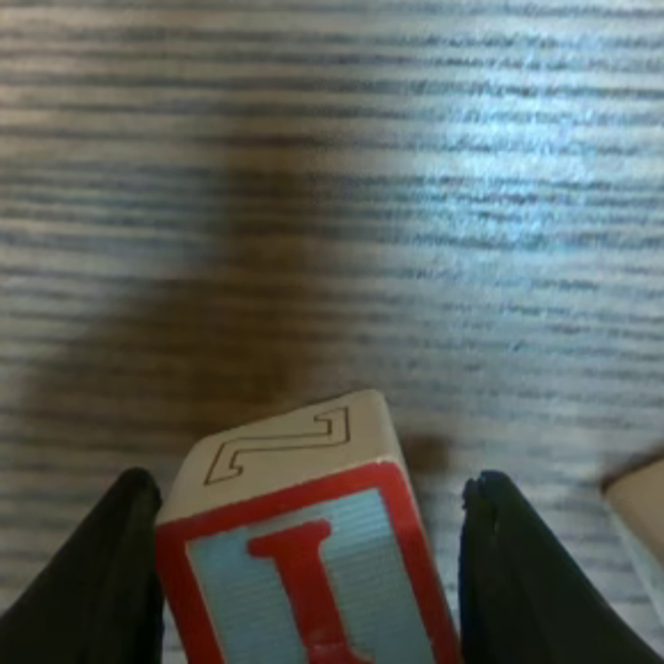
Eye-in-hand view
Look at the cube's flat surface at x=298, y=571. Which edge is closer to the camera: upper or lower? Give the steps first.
Normal (right, down, forward): [0.04, 0.09, -1.00]
Result: upper
